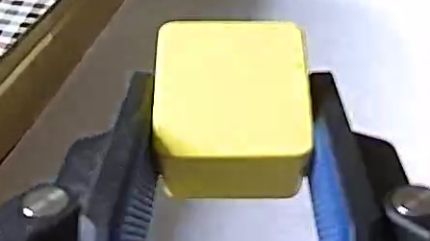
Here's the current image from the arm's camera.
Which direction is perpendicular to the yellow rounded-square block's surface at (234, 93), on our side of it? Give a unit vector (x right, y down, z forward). [-0.05, -0.40, -0.92]
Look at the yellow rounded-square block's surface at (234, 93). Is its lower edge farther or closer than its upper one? closer
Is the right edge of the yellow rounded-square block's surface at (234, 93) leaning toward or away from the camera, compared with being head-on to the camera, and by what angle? 1° toward the camera
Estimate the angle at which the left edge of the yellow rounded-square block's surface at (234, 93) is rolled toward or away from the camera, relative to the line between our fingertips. 2° away from the camera
